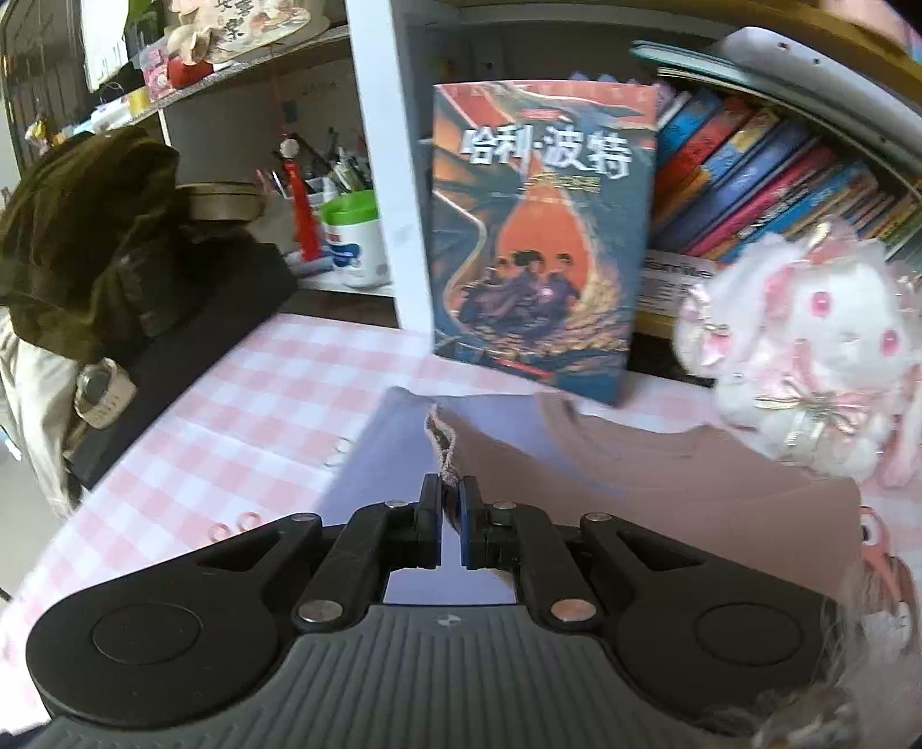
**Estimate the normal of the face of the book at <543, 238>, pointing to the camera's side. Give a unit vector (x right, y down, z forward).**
(-0.51, 0.39, -0.77)

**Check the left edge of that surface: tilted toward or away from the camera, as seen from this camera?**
away

